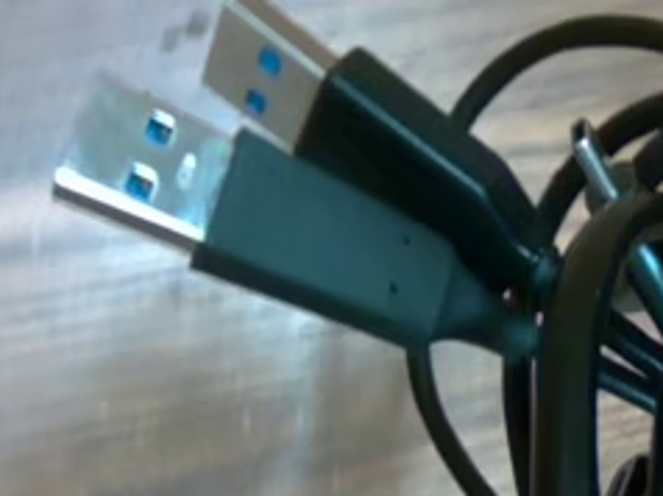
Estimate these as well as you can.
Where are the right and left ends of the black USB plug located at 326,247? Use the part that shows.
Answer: 537,341 and 69,132
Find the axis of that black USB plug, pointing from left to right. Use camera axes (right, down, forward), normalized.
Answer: (0.88, 0.37, 0.30)
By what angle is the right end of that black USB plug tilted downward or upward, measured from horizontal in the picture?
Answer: down by 24°
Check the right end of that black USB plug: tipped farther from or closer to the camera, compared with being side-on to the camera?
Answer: farther
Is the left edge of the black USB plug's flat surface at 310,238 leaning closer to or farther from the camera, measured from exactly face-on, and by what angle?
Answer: closer by 20°
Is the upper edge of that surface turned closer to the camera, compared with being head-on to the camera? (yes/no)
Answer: no
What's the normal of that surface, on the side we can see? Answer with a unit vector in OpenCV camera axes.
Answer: (0.35, -0.19, -0.92)
